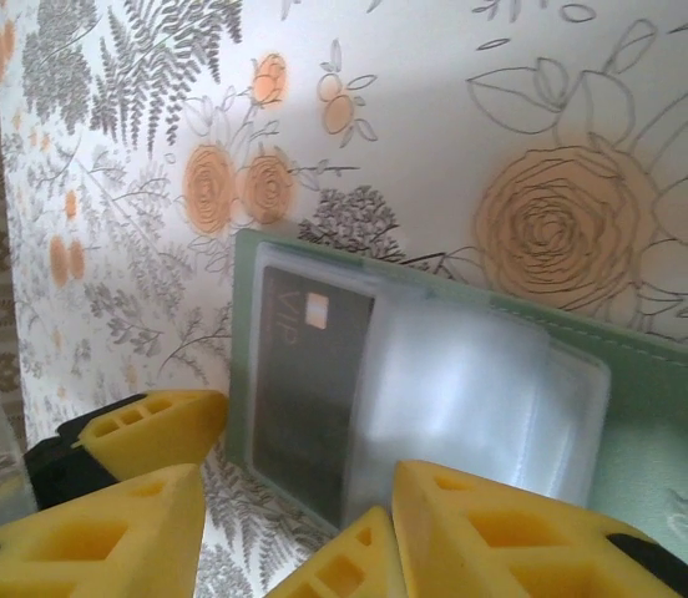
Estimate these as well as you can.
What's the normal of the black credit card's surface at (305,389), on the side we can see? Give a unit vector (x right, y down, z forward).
[-0.67, 0.15, -0.72]
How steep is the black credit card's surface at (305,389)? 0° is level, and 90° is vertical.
3 degrees.
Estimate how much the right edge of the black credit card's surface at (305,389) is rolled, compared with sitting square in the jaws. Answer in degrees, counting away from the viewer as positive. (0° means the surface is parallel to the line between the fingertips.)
-48
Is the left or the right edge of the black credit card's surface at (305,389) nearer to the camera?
Right.
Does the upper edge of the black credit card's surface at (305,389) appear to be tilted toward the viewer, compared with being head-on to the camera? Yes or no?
Yes.
